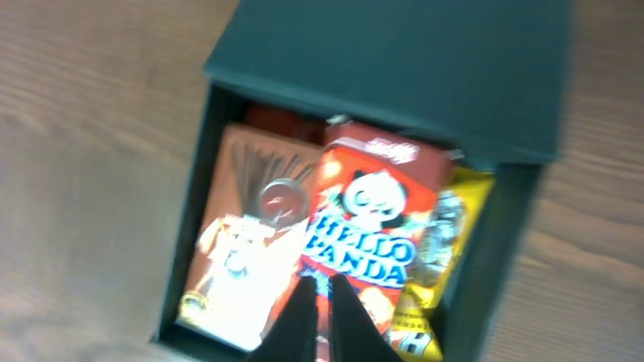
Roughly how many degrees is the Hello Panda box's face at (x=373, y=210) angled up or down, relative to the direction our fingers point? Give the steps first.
Normal (right, down, forward): x=-0.13, y=0.00, z=-0.99
Fingers: x=0.00, y=-0.42, z=0.91
Result: Up by 25 degrees
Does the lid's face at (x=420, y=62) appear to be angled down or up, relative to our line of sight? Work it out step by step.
Normal (right, down, forward): x=-0.02, y=-0.36, z=-0.93
Result: Up
